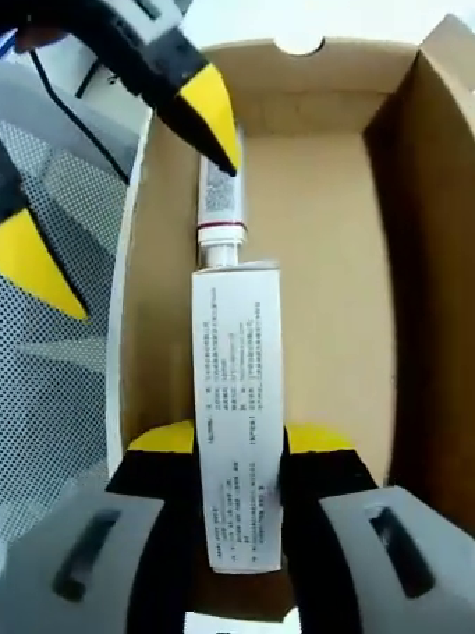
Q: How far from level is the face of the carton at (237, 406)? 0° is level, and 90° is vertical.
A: 6°.
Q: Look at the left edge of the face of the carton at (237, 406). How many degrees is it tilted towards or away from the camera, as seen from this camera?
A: Away by 7°.
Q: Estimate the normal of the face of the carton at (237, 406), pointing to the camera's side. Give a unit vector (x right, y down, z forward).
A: (-0.11, -0.07, -0.99)
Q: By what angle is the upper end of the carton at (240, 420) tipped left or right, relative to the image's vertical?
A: Left by 2°.
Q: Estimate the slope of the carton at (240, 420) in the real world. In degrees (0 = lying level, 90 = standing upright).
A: 3°.
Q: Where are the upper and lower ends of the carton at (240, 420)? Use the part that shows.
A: (236, 263) and (244, 574)
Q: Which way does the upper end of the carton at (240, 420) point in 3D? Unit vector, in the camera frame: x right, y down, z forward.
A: (-0.02, -1.00, 0.07)
